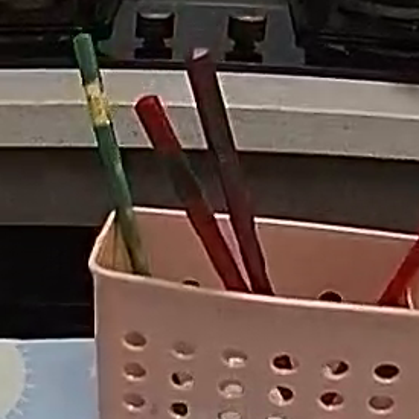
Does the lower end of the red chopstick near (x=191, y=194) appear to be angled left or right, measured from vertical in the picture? Right
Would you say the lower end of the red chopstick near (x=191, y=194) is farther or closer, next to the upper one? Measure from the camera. Farther
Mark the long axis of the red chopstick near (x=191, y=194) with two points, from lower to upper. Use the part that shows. (x=239, y=294) and (x=144, y=95)
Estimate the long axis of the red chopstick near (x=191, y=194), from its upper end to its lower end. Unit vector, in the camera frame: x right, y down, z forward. (0.38, 0.80, 0.46)
